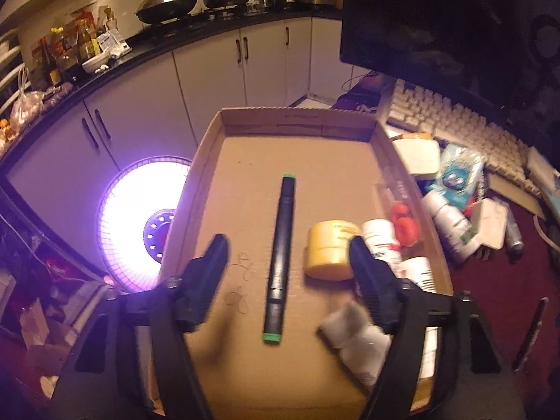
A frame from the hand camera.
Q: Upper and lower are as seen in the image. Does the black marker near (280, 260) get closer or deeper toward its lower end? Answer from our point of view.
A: Closer.
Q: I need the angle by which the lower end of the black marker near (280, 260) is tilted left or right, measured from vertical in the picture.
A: Left by 6 deg.
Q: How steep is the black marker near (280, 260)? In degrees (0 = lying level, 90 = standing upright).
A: 2 deg.
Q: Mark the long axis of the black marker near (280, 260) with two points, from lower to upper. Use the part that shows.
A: (271, 344) and (289, 174)
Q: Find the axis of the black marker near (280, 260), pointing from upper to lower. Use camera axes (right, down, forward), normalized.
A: x=-0.10, y=0.82, z=-0.56
